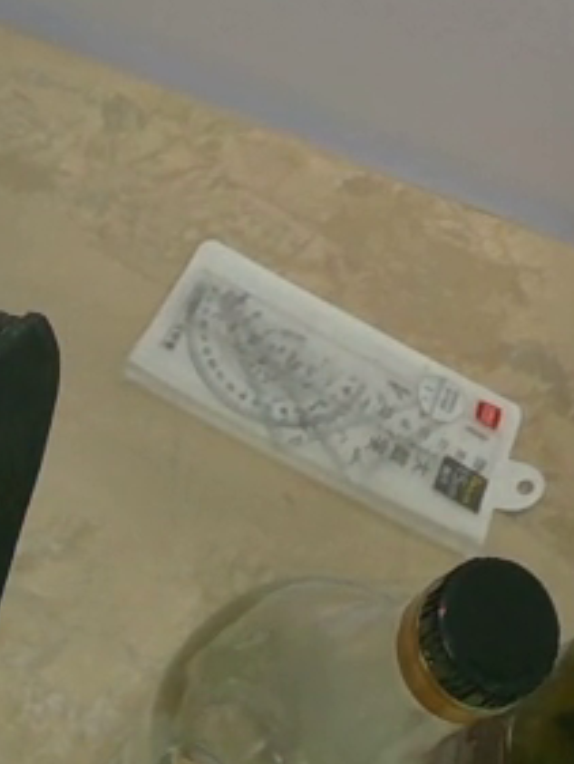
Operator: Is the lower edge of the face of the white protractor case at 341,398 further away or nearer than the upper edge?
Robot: nearer
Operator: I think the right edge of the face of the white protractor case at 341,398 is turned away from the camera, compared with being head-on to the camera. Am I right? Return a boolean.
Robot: true
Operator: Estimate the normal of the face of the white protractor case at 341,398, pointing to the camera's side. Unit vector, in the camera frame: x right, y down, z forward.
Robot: (0.26, -0.40, -0.88)
